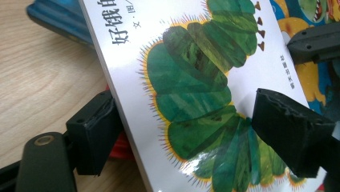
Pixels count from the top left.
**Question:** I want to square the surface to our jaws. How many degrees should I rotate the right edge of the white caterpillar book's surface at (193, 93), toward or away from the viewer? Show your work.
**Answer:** Normal (right, down, forward): [0.39, -0.12, -0.91]
Line between the fingertips: [1.00, 0.00, 0.00]
Result: turn it toward the viewer by 23°

